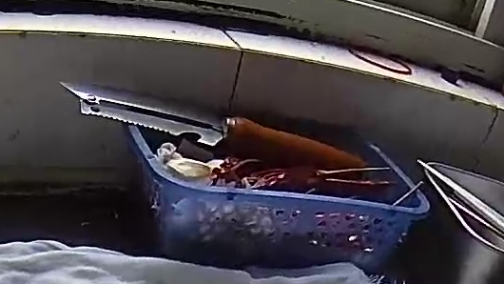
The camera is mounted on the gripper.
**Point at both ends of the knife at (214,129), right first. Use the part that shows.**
(366,174) and (59,95)

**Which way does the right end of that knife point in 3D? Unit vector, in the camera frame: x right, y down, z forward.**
(0.92, 0.25, 0.30)

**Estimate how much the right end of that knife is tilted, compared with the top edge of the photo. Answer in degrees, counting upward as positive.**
-14

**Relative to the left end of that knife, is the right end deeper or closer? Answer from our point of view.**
Deeper.

